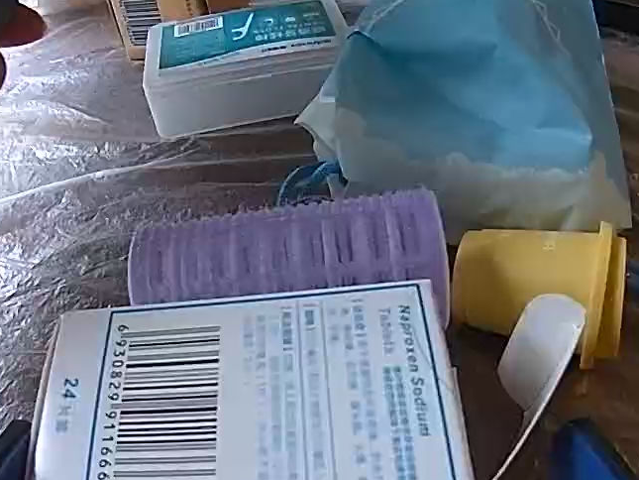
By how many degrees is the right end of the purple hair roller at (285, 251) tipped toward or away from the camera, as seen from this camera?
toward by 4 degrees
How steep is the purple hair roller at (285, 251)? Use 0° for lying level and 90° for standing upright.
2 degrees
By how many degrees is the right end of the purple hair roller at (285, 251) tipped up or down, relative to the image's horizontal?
up by 8 degrees
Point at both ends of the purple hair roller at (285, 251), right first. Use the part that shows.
(444, 228) and (126, 275)
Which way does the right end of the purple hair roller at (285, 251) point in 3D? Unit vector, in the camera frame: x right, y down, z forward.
x=0.99, y=-0.14, z=-0.01
